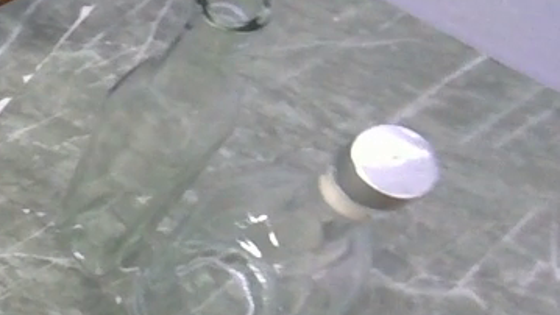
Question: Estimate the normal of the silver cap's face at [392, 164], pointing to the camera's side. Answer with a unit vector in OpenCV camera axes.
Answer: (0.37, -0.45, -0.82)

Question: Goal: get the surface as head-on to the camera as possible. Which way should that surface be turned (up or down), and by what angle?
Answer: turn it 29 deg down

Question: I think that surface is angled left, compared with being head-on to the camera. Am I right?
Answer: no

